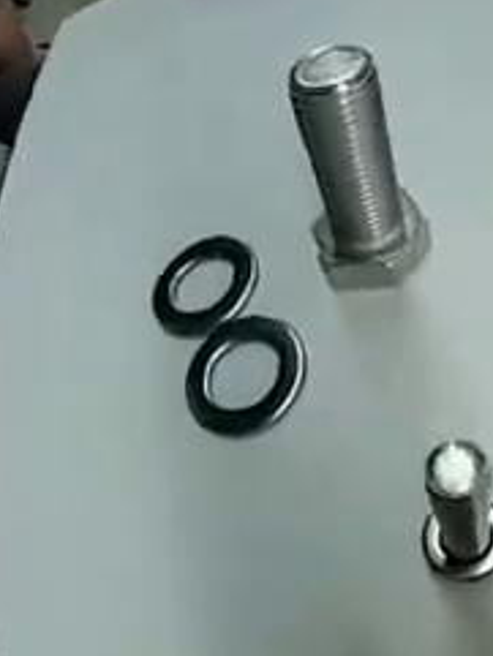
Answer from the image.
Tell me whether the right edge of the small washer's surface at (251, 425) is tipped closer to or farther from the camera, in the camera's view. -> Closer to the camera.
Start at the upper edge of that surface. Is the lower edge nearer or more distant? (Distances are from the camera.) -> Nearer.
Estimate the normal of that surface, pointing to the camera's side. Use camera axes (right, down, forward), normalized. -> [-0.37, -0.51, -0.78]
